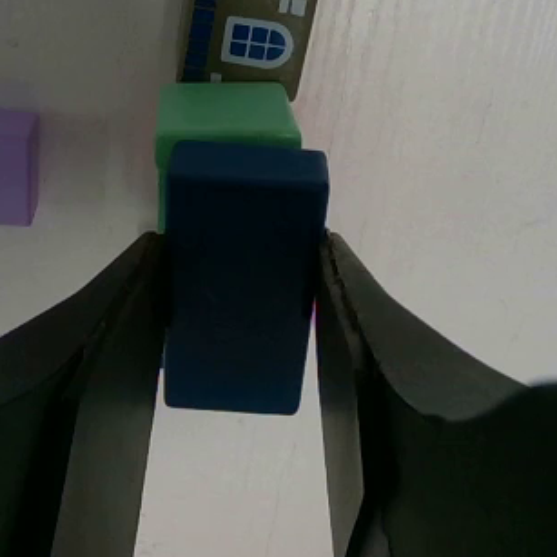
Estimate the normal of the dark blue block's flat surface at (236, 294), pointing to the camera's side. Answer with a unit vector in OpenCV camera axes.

(0.02, 0.58, -0.81)

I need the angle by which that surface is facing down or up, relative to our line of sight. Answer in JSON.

{"direction": "down", "degrees": 37}

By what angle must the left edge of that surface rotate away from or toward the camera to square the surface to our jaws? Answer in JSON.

{"turn": "away", "degrees": 1}

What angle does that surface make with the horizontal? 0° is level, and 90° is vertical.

6°

